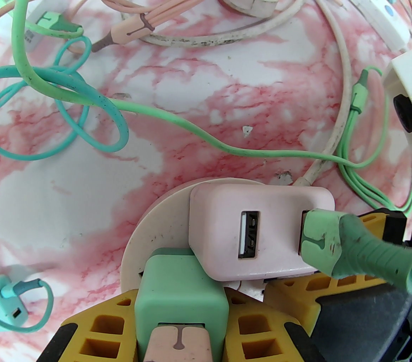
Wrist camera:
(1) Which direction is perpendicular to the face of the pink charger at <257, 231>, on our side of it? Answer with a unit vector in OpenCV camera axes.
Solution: x=0.17, y=-0.03, z=-0.98
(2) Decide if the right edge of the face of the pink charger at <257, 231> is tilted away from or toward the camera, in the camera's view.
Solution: away
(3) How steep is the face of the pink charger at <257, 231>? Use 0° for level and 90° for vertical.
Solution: 4°
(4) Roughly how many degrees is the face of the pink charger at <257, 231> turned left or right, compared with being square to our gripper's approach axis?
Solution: 1° right
